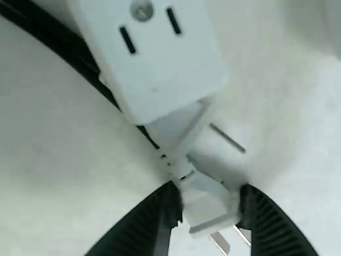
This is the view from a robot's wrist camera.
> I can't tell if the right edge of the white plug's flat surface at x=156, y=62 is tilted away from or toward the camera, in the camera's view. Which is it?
Away
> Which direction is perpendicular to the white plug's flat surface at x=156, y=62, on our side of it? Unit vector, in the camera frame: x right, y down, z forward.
x=0.19, y=0.20, z=-0.96
